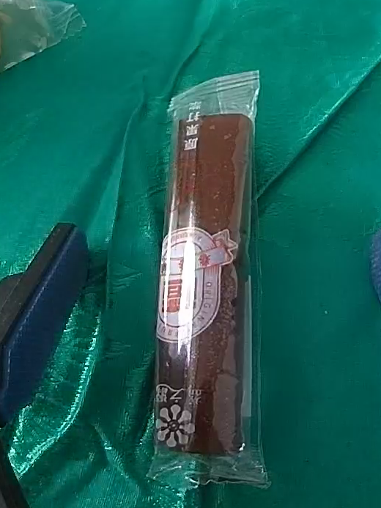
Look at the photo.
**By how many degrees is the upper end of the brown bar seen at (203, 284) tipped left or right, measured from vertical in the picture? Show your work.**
Ends: upper (212, 112); lower (196, 454)
Result: 3 deg right

